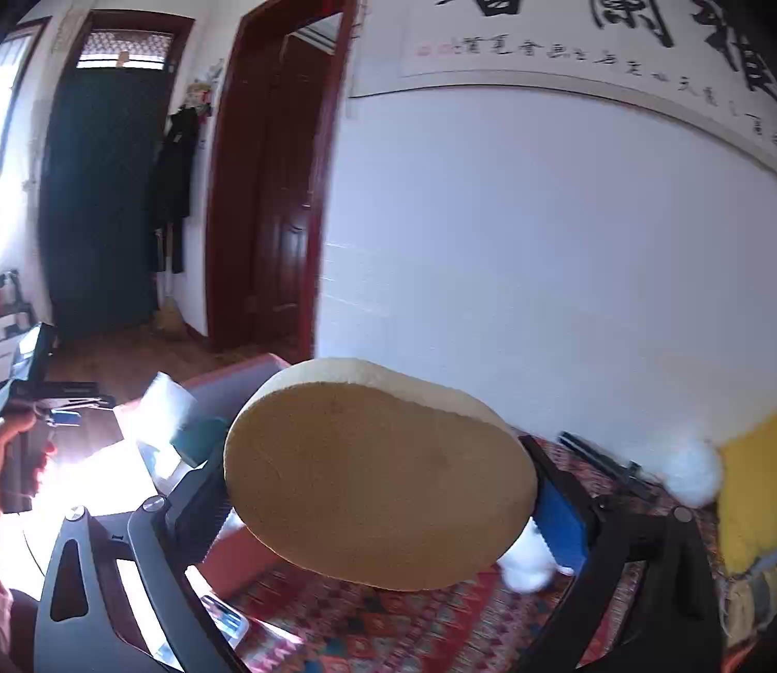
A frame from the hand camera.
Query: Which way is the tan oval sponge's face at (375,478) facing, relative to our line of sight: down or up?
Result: down
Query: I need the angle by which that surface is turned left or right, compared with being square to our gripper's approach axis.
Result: 2 degrees left
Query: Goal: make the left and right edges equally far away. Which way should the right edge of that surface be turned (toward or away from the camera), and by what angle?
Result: turn it 2 degrees away from the camera
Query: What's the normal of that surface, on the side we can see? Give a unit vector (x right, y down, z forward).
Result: x=0.00, y=0.18, z=-0.98
